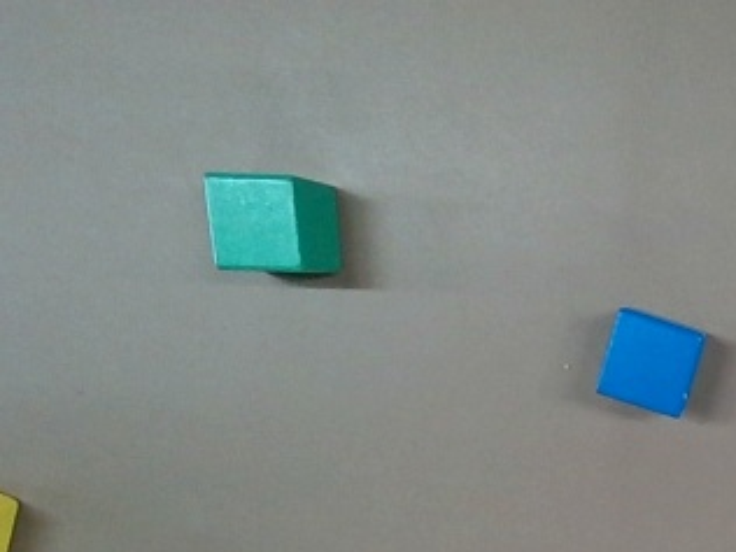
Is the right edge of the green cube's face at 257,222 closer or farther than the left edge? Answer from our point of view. Closer.
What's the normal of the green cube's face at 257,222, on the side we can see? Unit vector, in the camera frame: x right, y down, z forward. [-0.35, 0.01, -0.94]
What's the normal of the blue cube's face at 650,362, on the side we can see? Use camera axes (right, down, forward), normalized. [-0.40, -0.04, -0.91]
